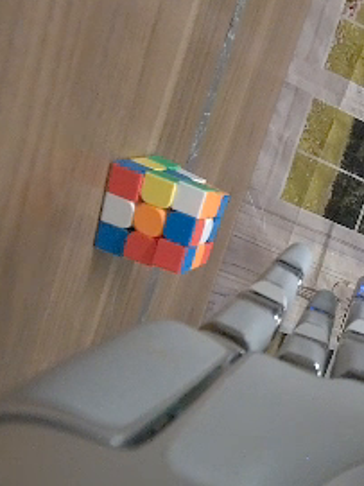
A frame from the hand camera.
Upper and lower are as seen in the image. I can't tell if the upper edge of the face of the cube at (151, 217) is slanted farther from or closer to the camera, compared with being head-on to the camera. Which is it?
closer
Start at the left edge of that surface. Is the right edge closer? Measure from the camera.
yes
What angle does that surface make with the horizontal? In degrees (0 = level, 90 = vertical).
89 degrees
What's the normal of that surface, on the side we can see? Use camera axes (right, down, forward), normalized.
x=-0.35, y=0.18, z=-0.92
